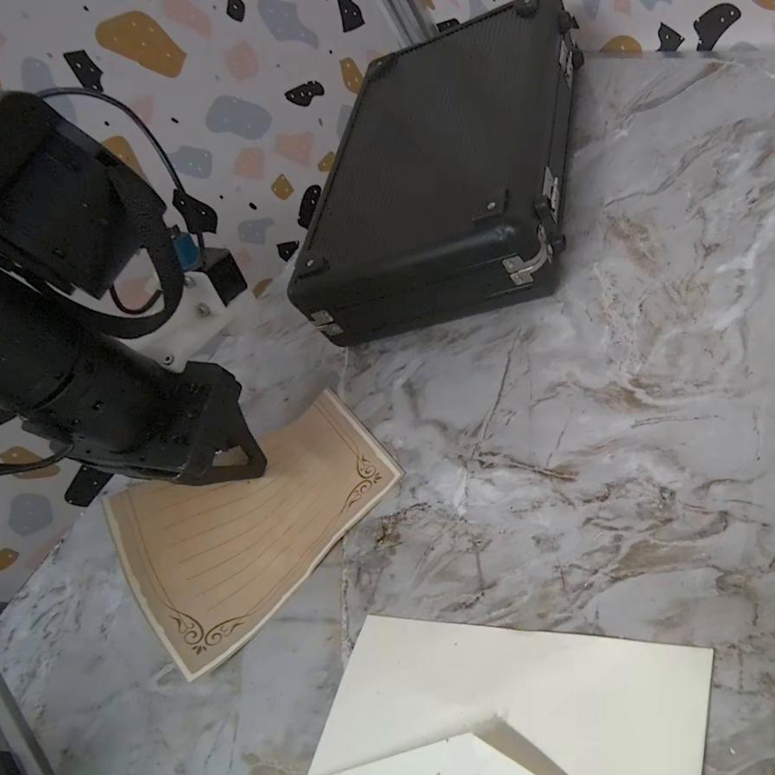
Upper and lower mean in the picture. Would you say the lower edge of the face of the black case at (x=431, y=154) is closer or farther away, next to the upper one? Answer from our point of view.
Closer.

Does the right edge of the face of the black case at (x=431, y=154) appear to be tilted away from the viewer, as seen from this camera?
No.

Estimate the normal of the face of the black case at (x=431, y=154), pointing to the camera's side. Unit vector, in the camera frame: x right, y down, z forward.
(-0.59, -0.57, -0.57)

